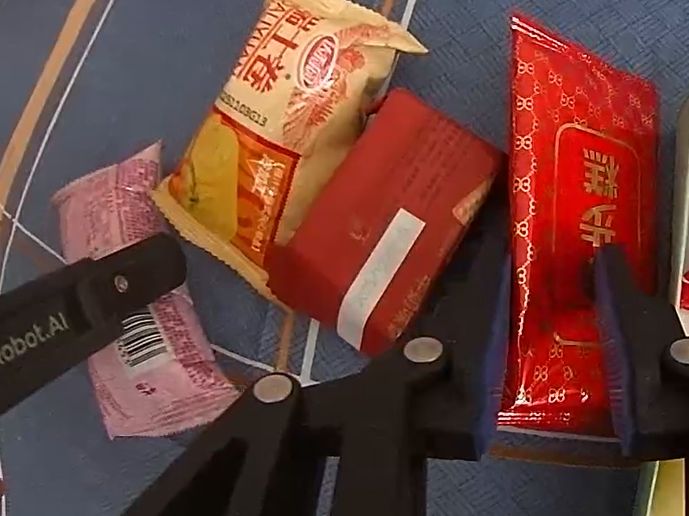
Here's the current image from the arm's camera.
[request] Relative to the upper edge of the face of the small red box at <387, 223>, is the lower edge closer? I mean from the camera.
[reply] Yes.
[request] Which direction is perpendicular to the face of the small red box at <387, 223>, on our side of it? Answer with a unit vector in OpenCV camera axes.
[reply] x=-0.18, y=-0.11, z=-0.98
